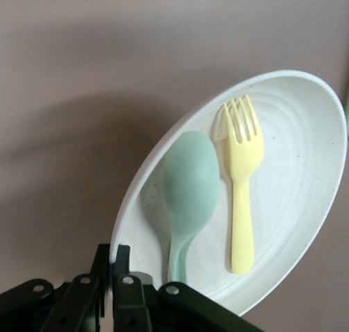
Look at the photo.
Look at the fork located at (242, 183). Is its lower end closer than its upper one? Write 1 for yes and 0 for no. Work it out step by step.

Ends: lower (240, 274); upper (244, 95)
Axis, upper to lower (right, down, forward): [0.10, 0.87, 0.49]
Result: 0

